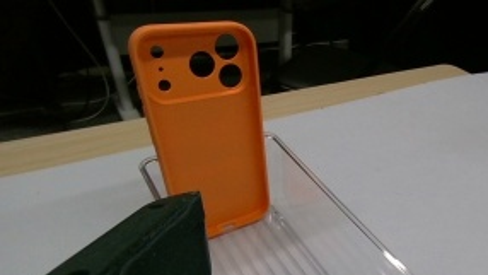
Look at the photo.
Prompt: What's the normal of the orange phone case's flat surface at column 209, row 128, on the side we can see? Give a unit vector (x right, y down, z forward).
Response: (0.37, 0.33, -0.87)

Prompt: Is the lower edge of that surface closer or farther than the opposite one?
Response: farther

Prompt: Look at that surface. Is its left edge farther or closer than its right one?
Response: closer

